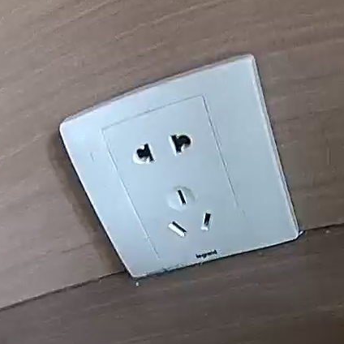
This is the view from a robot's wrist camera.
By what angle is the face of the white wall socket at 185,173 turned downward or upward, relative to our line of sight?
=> down by 27°
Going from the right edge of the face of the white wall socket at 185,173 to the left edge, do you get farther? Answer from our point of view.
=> yes
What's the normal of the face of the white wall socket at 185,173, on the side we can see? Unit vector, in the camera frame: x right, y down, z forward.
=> (-0.26, 0.45, -0.86)
